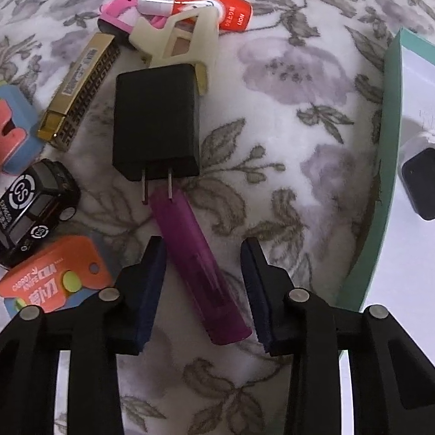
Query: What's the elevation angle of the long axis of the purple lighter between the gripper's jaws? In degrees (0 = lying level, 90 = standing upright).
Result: 0 deg
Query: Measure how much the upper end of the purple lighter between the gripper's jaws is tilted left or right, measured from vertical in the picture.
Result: left by 26 deg
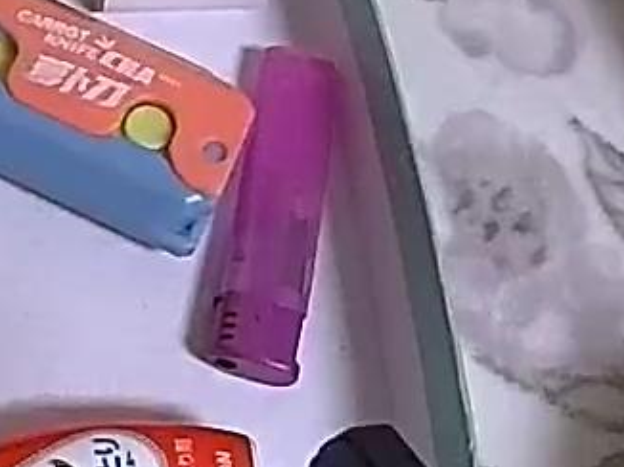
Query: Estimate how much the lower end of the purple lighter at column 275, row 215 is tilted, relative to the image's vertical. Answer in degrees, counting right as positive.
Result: -10
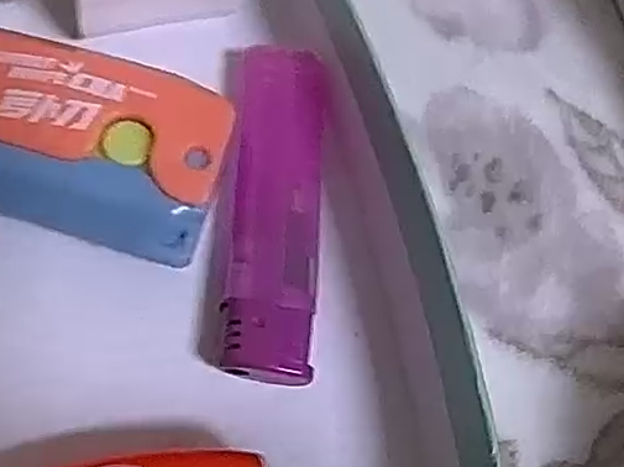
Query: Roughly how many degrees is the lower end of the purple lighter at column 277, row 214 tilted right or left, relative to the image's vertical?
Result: left by 4 deg
